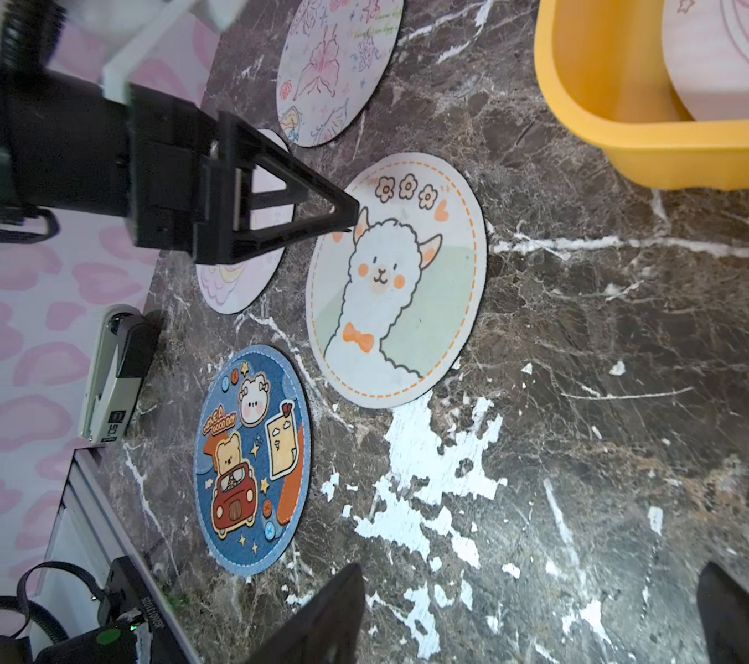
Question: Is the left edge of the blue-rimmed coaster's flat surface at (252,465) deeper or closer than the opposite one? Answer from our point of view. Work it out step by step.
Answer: Normal (right, down, forward): (-0.76, -0.12, -0.64)
Result: Deeper.

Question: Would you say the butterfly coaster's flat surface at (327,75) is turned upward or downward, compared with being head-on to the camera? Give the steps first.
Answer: Normal (right, down, forward): (-0.75, -0.12, -0.65)
Result: Up.

